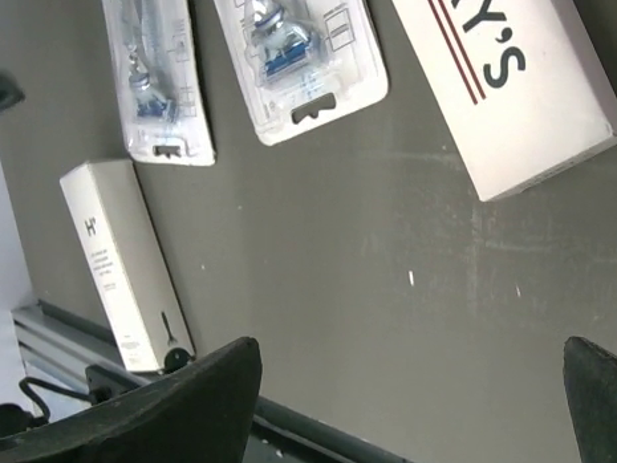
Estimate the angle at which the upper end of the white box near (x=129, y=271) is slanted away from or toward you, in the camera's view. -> 1 degree away from me
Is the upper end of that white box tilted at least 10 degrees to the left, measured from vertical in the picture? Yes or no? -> yes
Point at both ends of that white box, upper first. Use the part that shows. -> (x=93, y=162) and (x=164, y=373)
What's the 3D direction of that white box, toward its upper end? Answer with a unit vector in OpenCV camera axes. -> (-0.26, -0.97, 0.00)
